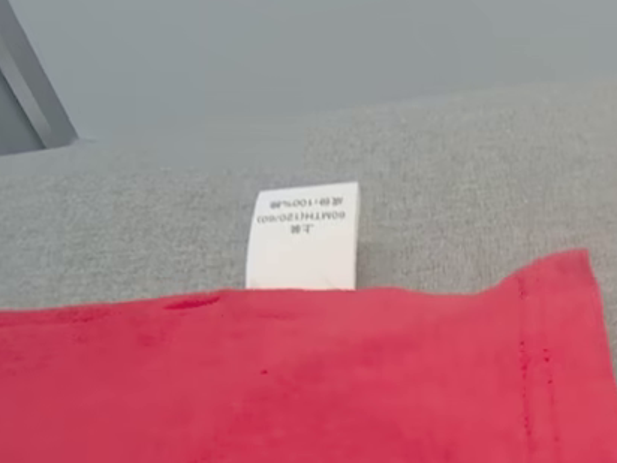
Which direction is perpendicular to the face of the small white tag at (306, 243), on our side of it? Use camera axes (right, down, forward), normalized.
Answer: (-0.22, -0.60, -0.77)
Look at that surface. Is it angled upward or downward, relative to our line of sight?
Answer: Up.
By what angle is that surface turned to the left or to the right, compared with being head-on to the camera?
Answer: 16° left.
